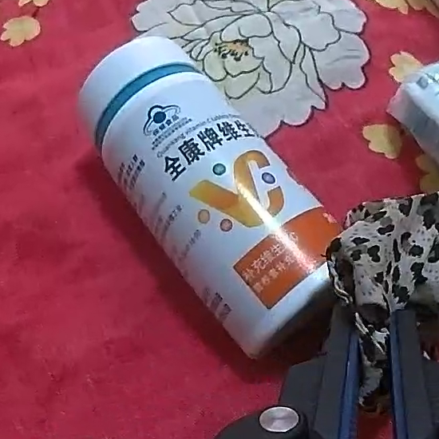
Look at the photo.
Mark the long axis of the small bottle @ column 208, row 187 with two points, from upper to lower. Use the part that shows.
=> column 116, row 49 and column 310, row 320
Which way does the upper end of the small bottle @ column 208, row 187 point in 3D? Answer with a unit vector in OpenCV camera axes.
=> [-0.56, -0.75, 0.34]
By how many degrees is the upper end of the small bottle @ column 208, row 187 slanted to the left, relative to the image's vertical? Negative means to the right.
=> 36
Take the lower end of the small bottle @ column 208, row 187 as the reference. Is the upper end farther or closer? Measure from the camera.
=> farther
